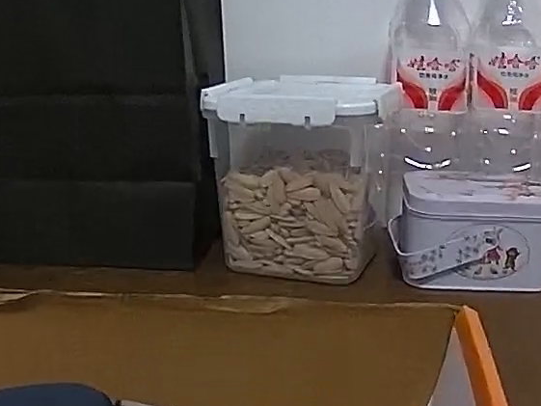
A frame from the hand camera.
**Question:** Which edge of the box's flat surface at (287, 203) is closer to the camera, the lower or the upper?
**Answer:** Upper

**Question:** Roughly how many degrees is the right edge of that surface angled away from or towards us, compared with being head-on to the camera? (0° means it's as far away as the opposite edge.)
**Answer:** Towards by 17 deg

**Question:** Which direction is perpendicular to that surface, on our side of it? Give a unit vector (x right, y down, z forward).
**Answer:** (-0.31, 0.29, -0.91)

